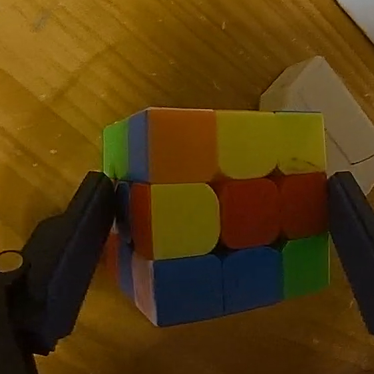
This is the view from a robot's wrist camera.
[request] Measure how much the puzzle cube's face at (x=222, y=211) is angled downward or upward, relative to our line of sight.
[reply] Down by 5°.
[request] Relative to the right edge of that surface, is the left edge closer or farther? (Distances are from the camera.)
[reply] Closer.
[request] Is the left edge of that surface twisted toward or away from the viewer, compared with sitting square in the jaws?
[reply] Toward.
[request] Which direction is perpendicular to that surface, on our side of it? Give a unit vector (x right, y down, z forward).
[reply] (0.37, 0.03, -0.93)
